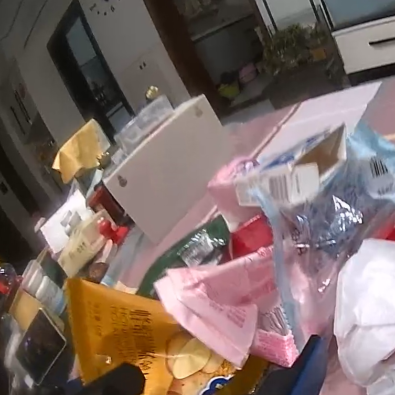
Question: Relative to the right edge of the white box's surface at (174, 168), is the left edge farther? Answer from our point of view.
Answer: no

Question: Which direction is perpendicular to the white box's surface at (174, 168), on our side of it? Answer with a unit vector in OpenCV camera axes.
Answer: (0.35, 0.13, -0.93)

